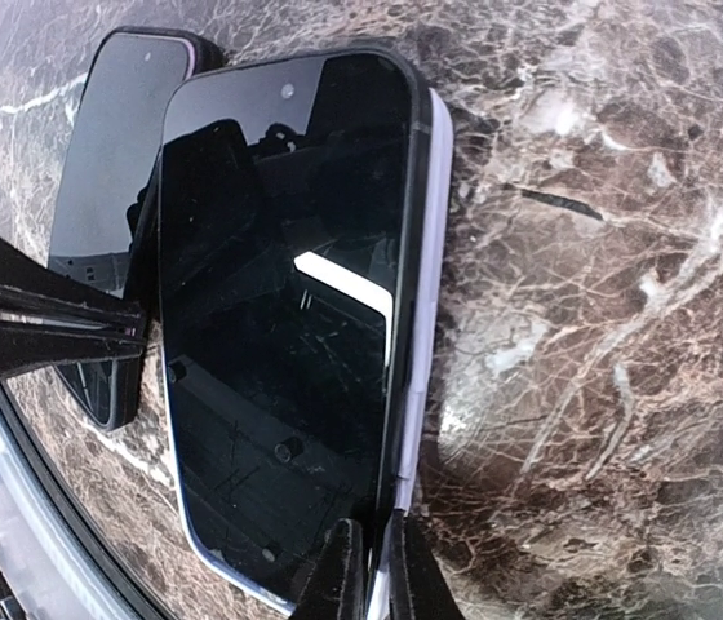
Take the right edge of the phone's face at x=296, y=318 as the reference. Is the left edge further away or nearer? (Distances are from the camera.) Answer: further away
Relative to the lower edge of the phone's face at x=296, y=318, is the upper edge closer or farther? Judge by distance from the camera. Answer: closer
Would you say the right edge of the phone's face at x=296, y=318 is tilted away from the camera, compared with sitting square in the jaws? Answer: nope
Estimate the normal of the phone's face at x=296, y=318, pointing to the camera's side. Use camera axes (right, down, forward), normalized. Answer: (-0.47, 0.17, -0.87)
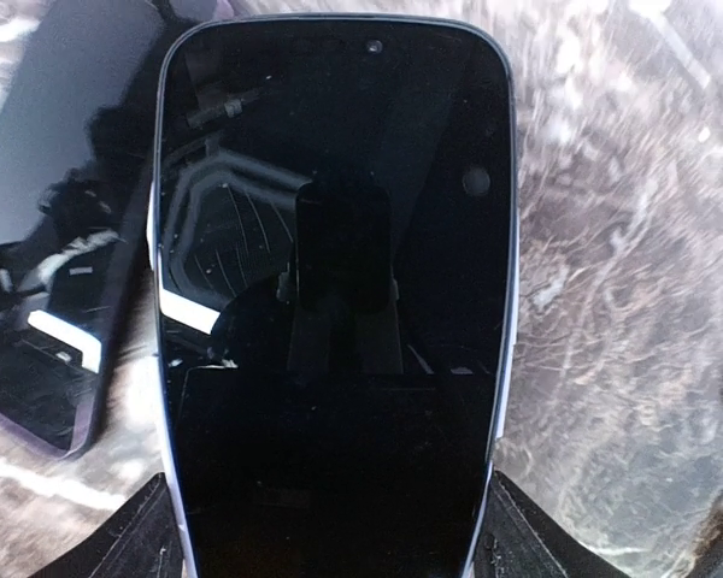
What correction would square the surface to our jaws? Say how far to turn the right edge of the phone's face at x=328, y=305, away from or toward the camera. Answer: 0°
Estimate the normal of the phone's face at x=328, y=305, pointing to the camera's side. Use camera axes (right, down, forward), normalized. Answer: (0.07, 0.07, -0.99)
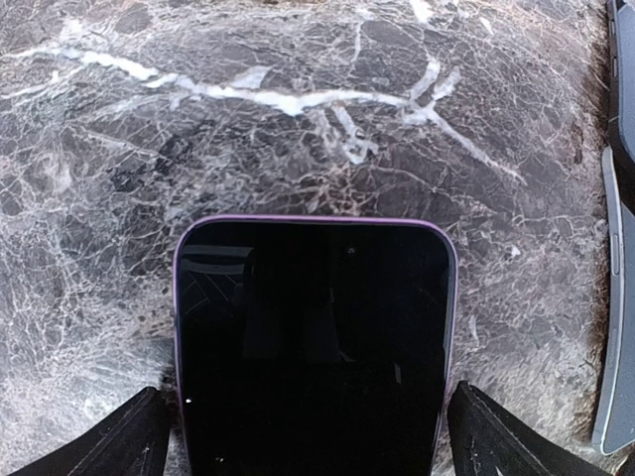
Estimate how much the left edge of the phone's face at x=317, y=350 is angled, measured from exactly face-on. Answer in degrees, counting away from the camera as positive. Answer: -6
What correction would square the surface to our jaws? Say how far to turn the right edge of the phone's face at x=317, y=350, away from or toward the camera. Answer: turn it 5° toward the camera
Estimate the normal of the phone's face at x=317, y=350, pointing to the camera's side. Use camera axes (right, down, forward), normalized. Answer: (0.10, 0.01, -0.99)
